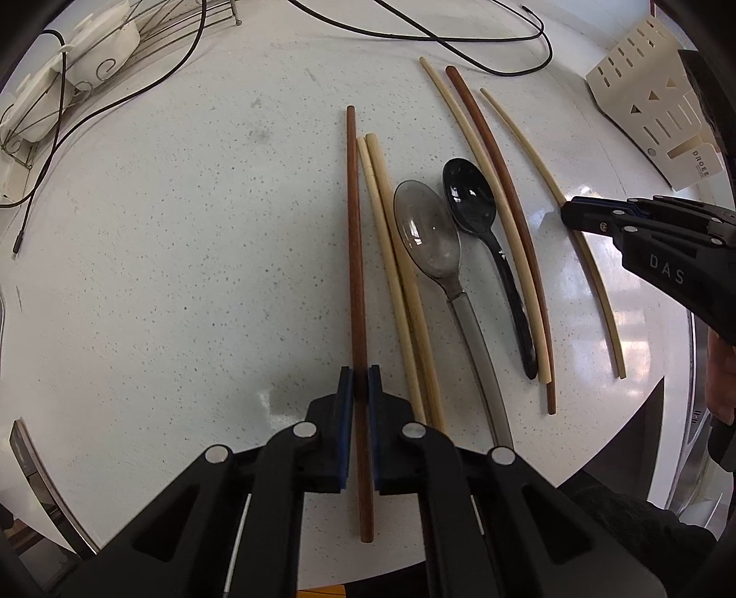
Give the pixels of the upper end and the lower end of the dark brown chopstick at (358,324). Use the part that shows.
(350,105) and (368,542)
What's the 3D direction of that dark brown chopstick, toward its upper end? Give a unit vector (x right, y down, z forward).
x=-0.04, y=-0.99, z=0.10
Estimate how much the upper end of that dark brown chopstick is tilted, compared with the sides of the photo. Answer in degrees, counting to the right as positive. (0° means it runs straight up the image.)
-2
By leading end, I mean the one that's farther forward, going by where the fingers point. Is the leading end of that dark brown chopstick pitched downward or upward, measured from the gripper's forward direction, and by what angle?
71 degrees up
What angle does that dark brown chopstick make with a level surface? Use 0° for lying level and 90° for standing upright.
0 degrees
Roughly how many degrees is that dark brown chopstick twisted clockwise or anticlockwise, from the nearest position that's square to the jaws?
3 degrees anticlockwise
